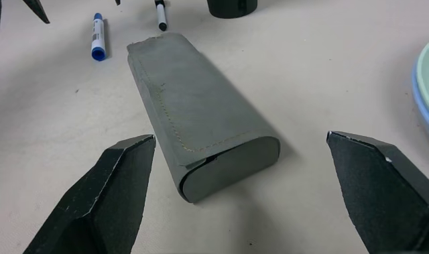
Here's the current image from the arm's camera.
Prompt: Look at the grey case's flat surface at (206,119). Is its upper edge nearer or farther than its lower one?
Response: farther

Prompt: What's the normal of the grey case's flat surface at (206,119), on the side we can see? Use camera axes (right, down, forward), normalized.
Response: x=-0.12, y=-0.74, z=-0.67

